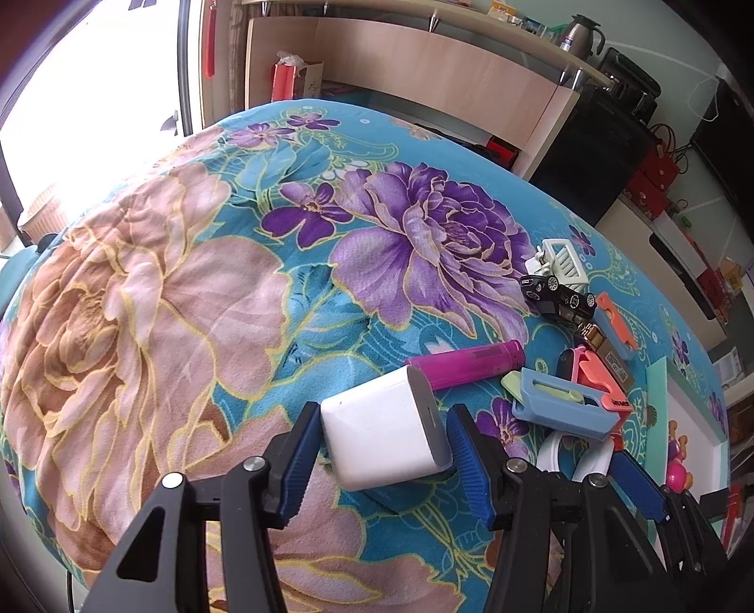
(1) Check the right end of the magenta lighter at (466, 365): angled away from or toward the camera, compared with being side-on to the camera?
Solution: Away.
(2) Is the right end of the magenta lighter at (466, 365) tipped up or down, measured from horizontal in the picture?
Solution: Up.
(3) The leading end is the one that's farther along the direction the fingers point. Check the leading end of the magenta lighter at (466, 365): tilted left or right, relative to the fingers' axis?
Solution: Right.
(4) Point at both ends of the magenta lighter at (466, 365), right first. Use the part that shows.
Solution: (524, 354) and (407, 376)
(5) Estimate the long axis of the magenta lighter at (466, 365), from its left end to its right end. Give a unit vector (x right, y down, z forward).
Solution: [0.96, -0.08, 0.27]
